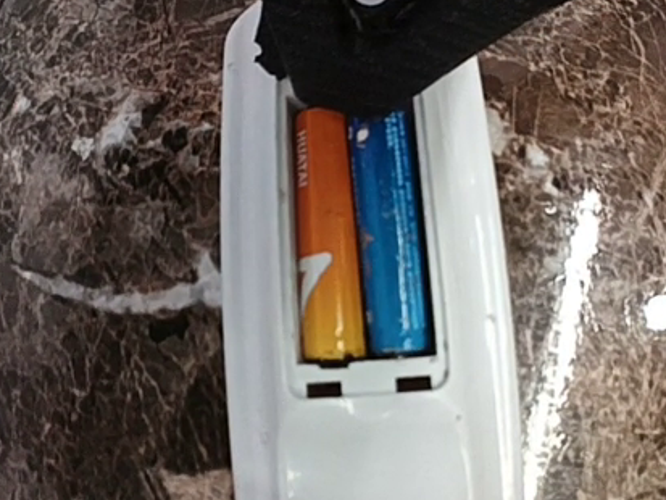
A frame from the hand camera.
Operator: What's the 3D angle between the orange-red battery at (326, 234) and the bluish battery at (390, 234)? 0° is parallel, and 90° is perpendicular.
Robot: 1°
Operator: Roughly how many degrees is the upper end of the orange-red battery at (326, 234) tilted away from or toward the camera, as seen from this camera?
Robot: away by 15°
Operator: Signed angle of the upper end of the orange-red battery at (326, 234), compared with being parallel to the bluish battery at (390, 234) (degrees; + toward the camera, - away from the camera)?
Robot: -1
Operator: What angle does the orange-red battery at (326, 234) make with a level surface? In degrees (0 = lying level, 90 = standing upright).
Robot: 1°
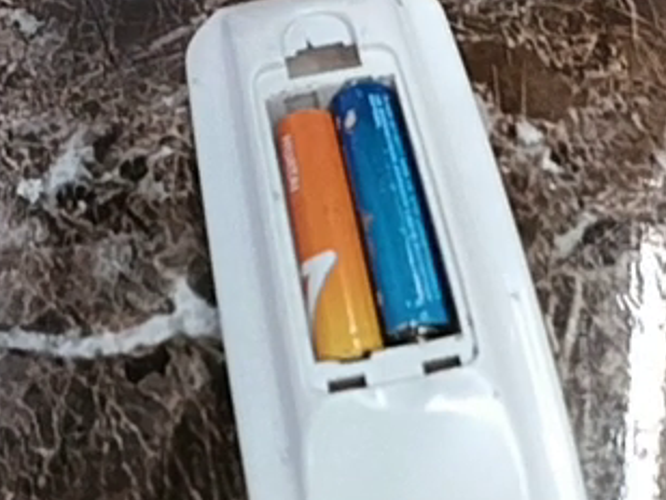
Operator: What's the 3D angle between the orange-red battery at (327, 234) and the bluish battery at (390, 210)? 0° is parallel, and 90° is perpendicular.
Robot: 2°
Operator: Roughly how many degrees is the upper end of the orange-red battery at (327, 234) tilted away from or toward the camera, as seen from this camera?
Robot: away by 25°
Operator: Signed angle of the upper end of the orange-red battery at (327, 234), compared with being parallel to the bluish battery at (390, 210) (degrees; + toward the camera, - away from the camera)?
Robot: -2
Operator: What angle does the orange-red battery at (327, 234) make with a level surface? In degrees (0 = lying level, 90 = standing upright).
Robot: 0°
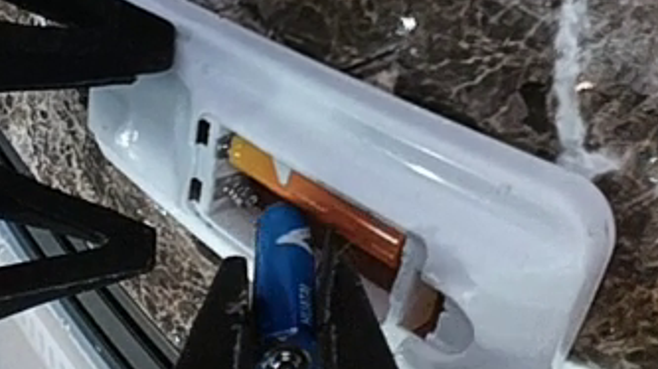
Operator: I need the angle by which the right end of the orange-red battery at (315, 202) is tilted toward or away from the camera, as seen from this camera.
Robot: toward by 34°
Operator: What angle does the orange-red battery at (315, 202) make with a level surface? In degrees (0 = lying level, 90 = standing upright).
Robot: 1°
